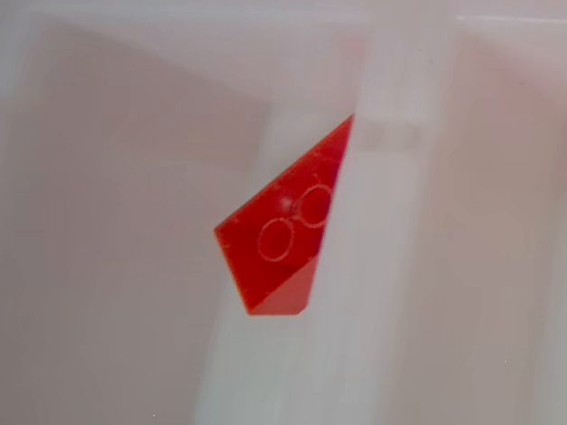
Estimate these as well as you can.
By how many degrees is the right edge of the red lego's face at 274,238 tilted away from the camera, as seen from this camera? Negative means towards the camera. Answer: -41
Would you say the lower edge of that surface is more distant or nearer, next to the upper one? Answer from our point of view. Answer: nearer
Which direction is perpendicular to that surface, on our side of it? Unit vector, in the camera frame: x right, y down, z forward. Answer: x=-0.64, y=-0.20, z=-0.74
